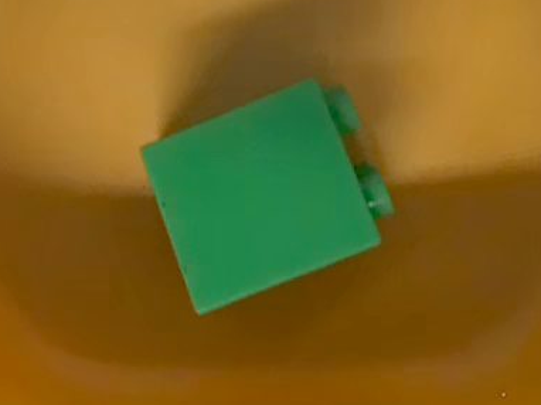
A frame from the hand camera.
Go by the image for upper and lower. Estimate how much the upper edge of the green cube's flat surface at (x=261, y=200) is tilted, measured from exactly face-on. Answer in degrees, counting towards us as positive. 5
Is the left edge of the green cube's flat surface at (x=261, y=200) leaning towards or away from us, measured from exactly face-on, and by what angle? 1° away
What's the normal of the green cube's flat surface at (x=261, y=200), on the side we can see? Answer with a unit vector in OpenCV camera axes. (0.00, 0.10, -1.00)
